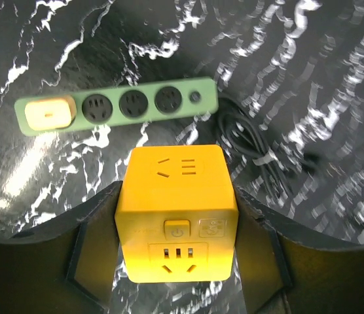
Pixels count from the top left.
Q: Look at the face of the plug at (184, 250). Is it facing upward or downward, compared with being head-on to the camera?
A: down
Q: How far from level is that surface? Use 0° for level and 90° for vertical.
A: 21 deg
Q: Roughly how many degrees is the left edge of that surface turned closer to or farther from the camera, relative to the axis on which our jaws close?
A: 1 deg closer
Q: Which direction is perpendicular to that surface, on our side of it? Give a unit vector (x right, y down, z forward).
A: x=0.02, y=0.49, z=-0.87
